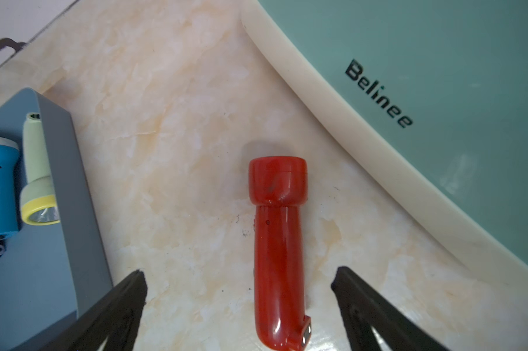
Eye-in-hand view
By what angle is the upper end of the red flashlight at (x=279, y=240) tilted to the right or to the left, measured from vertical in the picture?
1° to the right
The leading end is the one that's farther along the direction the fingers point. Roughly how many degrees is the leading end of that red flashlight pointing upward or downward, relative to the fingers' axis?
58° upward
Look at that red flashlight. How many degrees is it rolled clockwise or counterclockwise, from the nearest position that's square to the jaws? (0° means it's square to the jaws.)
2° clockwise
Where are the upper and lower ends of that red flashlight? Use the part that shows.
(x=280, y=156) and (x=277, y=350)
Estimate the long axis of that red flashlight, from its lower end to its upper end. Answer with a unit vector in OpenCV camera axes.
x=0.03, y=-1.00, z=0.08
